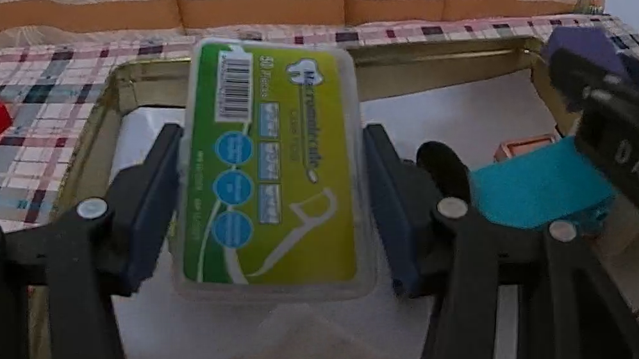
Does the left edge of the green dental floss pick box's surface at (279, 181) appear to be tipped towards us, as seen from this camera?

Yep.

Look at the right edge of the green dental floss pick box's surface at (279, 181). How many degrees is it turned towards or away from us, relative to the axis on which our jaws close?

Away by 7°.

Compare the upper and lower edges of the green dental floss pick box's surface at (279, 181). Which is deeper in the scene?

Upper.

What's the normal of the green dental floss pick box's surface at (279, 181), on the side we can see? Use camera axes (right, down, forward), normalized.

(0.24, -0.25, -0.94)

